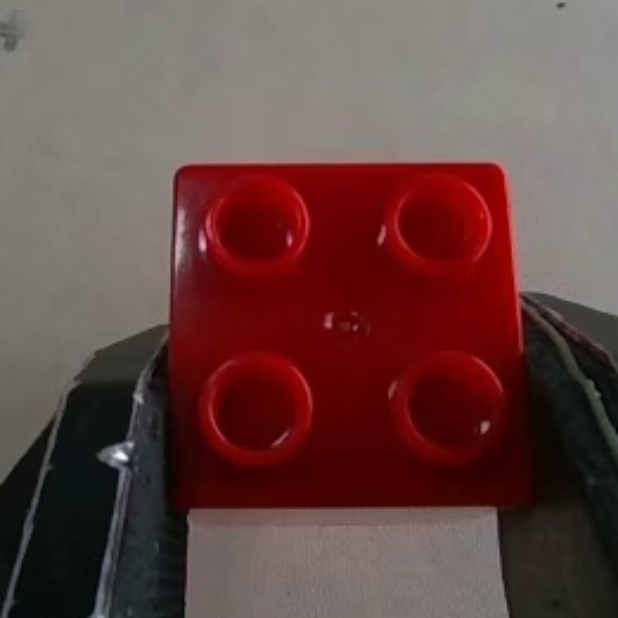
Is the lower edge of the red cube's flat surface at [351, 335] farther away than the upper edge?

no

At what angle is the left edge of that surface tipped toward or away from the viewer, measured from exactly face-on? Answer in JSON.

{"direction": "toward", "degrees": 3}

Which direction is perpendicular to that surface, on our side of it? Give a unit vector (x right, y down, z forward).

x=0.01, y=-0.18, z=-0.98

